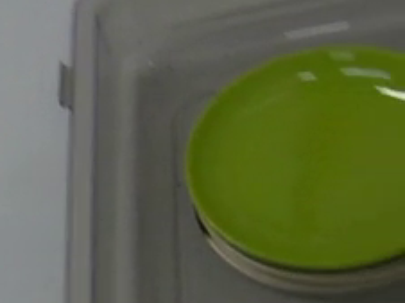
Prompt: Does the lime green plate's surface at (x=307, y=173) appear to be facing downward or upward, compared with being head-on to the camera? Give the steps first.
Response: Normal (right, down, forward): x=-0.07, y=-0.46, z=-0.88
Result: up

